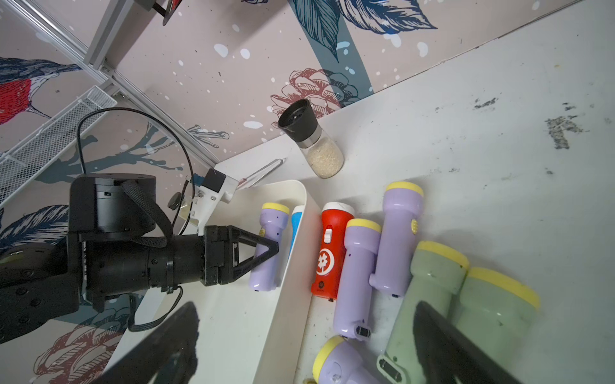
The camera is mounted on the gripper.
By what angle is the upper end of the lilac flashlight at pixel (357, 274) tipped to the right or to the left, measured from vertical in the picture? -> 7° right
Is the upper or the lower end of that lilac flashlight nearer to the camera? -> Lower
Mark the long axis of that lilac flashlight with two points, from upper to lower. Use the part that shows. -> (364, 219) and (349, 337)
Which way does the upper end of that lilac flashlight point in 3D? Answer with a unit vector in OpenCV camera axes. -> x=0.24, y=-0.87, z=0.43
